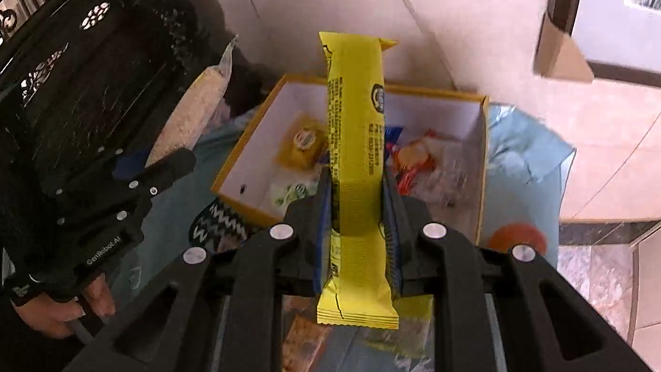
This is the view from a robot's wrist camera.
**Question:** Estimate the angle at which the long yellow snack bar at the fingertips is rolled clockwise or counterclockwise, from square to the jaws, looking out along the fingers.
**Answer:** 1 deg counterclockwise.

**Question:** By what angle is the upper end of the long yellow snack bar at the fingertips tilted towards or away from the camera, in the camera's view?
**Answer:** 5 deg towards the camera.

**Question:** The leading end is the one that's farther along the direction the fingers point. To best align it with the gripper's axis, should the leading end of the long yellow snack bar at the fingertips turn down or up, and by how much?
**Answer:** Turn it 64 deg down.

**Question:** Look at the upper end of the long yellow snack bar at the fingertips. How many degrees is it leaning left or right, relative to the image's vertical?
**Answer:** 1 deg left.

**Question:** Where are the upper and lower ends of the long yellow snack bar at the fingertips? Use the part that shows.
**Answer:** x=354, y=31 and x=359, y=330

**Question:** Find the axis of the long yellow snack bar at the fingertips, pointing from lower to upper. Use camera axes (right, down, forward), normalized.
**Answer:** (-0.01, -1.00, -0.08)

